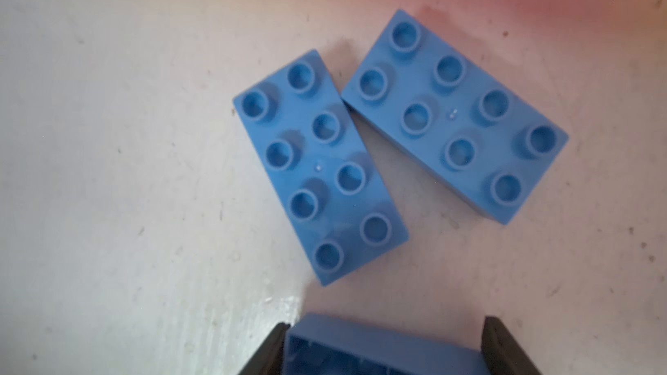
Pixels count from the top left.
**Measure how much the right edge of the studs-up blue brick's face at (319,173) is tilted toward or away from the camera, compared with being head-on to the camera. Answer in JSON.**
{"direction": "toward", "degrees": 14}

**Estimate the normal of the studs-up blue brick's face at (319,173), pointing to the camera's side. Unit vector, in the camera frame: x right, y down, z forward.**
x=-0.20, y=0.00, z=-0.98

